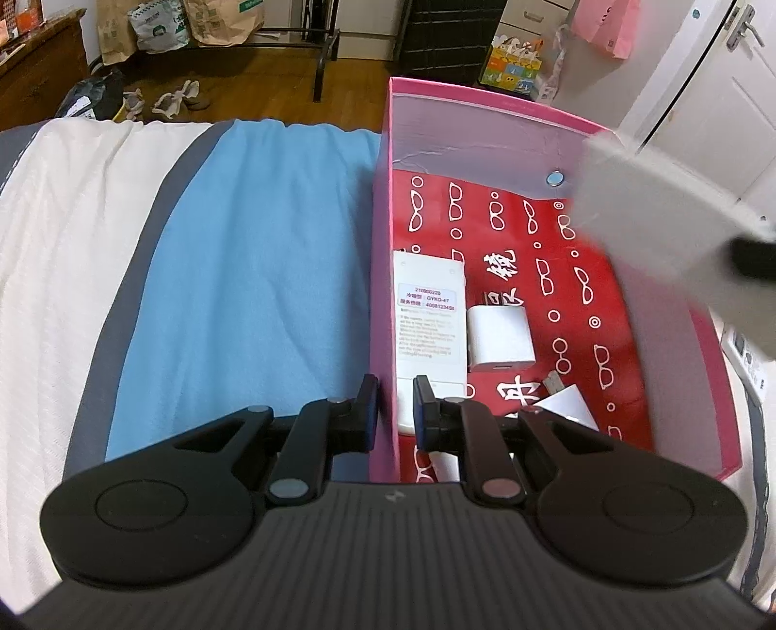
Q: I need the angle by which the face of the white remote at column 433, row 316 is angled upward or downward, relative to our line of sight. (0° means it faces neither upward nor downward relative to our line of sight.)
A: upward by 29°
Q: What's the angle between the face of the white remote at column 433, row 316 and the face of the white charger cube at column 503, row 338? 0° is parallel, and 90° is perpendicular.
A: 4°
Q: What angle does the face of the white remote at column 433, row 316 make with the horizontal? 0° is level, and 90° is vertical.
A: 3°
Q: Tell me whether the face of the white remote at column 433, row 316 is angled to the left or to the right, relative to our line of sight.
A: to the right
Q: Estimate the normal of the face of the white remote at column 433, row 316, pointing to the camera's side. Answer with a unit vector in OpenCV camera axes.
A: x=0.14, y=-0.48, z=-0.87
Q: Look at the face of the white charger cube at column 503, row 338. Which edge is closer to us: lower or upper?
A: the lower edge
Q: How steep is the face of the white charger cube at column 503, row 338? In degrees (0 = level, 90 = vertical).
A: 4°
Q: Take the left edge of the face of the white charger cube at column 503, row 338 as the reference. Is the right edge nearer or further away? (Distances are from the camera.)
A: further away
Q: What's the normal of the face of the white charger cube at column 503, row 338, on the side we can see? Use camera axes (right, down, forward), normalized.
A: x=0.14, y=-0.42, z=-0.90
